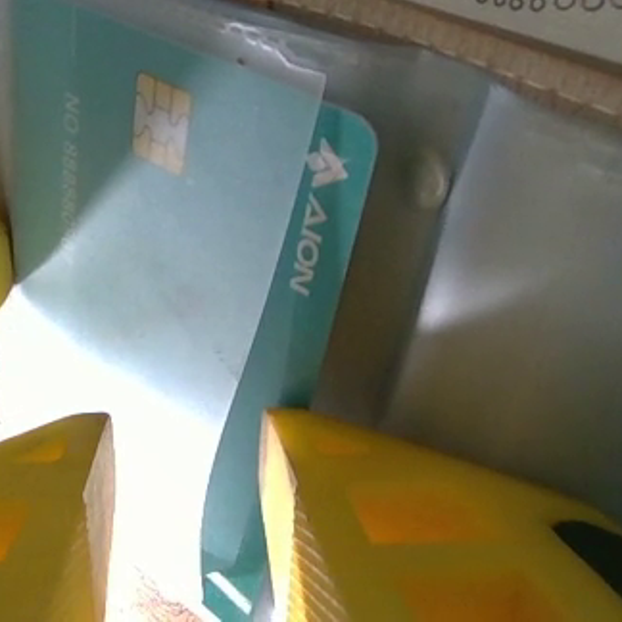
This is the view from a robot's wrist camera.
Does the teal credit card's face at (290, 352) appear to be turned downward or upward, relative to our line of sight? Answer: Downward.
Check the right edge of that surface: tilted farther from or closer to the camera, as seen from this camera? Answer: Closer to the camera.
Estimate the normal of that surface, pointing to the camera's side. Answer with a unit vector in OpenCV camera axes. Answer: [-0.50, 0.45, -0.75]
